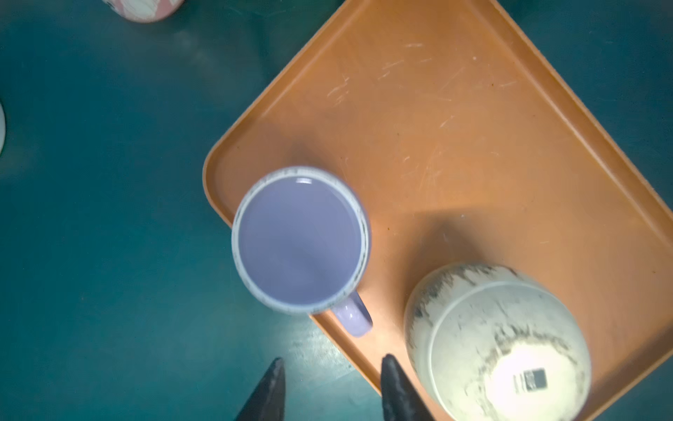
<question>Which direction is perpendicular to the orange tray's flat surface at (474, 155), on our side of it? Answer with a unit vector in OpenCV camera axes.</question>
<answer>(-0.02, -0.02, -1.00)</answer>
